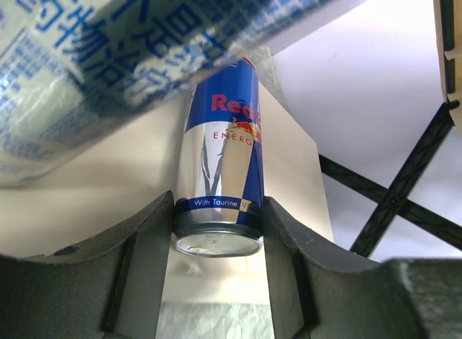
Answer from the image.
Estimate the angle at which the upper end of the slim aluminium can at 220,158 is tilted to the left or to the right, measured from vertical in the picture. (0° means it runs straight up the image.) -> 3° right.
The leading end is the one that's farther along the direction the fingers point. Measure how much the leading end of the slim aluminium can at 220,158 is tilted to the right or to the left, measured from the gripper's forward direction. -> 1° right.
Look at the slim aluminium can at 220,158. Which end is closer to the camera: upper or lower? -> Lower.
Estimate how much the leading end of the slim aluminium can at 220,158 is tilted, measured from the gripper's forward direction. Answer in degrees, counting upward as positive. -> 9
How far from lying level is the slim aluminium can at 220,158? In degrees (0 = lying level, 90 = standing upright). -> 1°.
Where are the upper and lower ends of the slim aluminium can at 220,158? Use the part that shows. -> 225,58 and 215,257
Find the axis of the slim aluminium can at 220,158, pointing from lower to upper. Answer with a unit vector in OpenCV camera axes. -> x=0.02, y=-0.86, z=0.50
